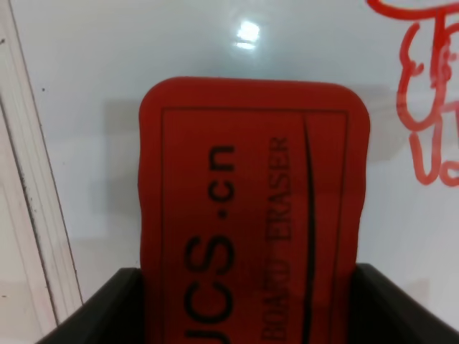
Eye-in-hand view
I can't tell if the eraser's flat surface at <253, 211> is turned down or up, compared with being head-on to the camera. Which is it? Down.
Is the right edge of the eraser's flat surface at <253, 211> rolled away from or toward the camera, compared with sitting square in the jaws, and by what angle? 0 degrees.
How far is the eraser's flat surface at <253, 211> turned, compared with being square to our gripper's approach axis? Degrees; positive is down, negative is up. -14
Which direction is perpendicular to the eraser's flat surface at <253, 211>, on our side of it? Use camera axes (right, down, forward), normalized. (-0.01, 0.16, -0.99)
